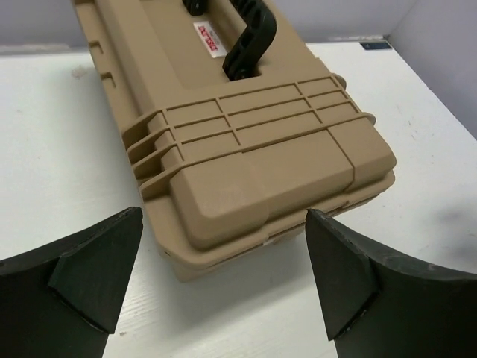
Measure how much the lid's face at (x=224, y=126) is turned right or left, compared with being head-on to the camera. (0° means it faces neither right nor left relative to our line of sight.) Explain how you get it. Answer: Normal (right, down, forward): (0.21, -0.48, -0.85)
Result: 13 degrees right.
